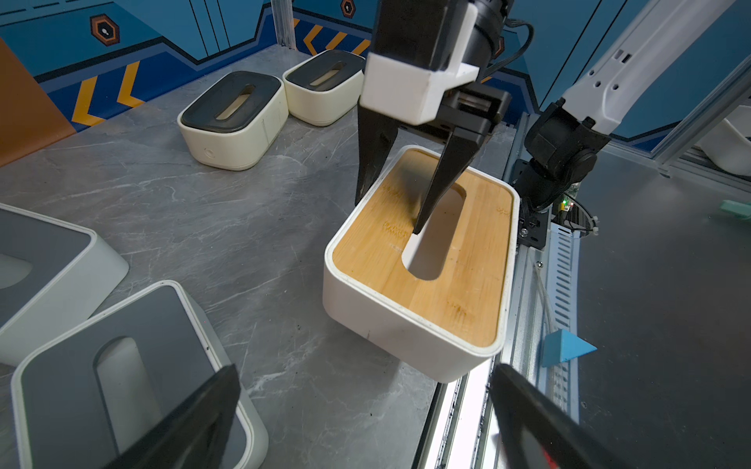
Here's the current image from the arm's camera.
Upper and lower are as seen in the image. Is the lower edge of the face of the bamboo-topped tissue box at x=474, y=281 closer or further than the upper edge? closer
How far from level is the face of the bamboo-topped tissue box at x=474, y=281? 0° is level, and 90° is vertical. 6 degrees
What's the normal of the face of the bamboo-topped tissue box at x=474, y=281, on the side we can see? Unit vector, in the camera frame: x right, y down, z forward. [0.20, -0.62, -0.76]
